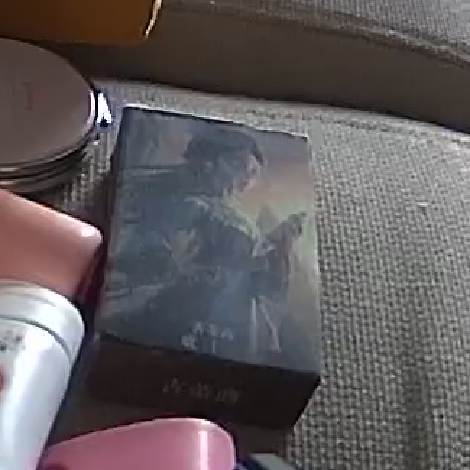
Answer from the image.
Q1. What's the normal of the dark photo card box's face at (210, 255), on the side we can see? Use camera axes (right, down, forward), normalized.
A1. (0.22, -0.67, -0.71)

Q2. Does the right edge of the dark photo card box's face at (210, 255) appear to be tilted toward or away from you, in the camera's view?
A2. Away

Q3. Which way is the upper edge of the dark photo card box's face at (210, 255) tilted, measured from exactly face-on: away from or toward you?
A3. Away

